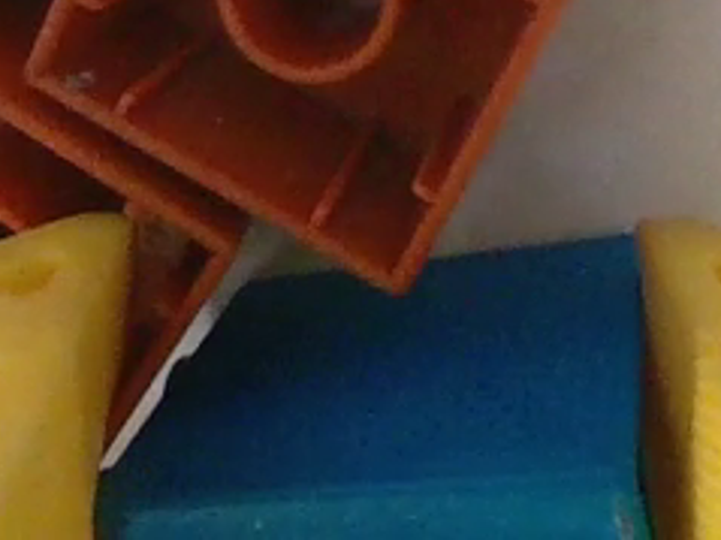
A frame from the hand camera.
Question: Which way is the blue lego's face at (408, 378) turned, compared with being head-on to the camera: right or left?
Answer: left

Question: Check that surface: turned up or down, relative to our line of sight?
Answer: up

